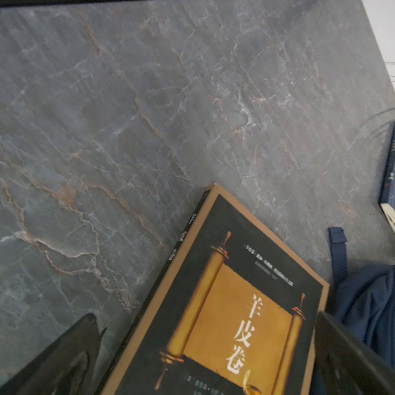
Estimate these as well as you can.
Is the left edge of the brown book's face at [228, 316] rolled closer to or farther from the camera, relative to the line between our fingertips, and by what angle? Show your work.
Normal (right, down, forward): [0.45, -0.16, -0.88]
Line between the fingertips: [1.00, 0.00, -0.03]
Result: Closer to the camera by 29°.

